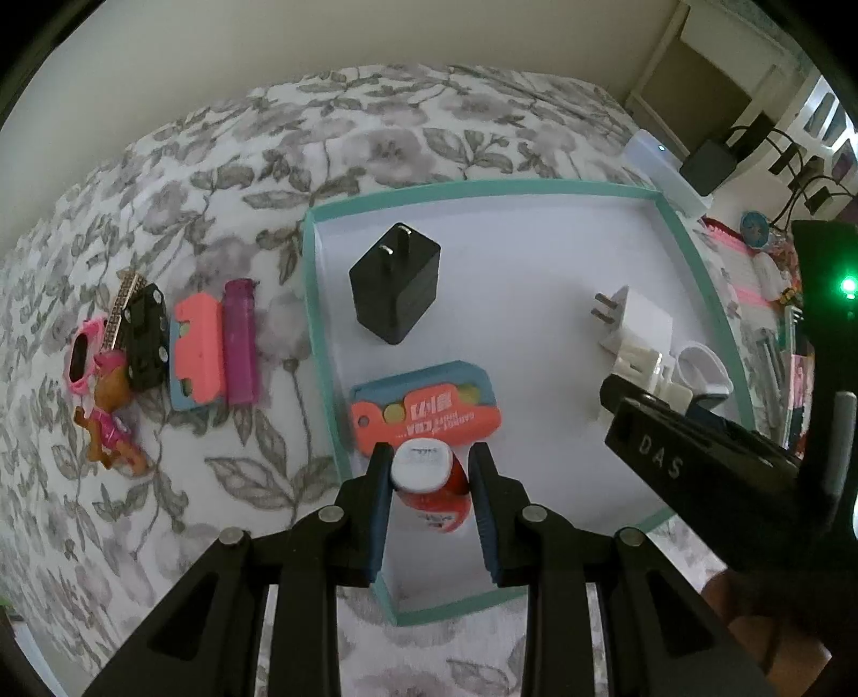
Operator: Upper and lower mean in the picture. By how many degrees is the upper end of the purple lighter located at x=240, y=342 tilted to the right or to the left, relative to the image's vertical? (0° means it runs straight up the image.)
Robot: Left by 3 degrees.
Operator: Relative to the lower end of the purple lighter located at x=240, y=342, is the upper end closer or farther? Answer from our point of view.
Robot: Farther.
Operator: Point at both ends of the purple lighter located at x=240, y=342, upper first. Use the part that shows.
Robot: x=239, y=278 and x=245, y=405
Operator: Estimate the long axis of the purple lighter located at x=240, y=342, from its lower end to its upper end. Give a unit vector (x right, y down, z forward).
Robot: x=-0.22, y=-0.94, z=0.25
